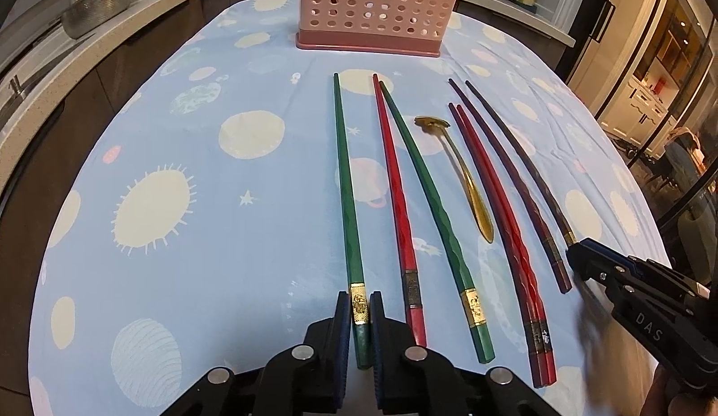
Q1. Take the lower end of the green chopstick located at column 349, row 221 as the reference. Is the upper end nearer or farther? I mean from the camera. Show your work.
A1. Ends: upper column 335, row 73; lower column 366, row 368
Axis, lower to upper (right, down, forward): (-0.11, -0.81, 0.57)
Result: Farther

